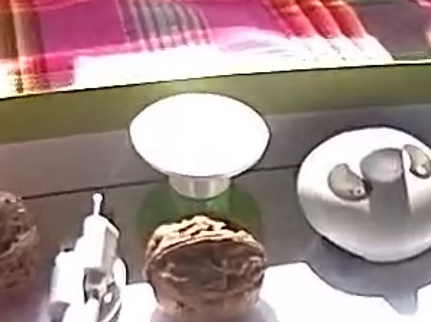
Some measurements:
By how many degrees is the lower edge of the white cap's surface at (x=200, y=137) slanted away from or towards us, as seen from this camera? 51 deg towards.
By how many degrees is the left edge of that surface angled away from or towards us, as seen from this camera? 4 deg towards.
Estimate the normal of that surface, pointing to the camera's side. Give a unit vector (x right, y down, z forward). (0.06, -0.76, -0.65)
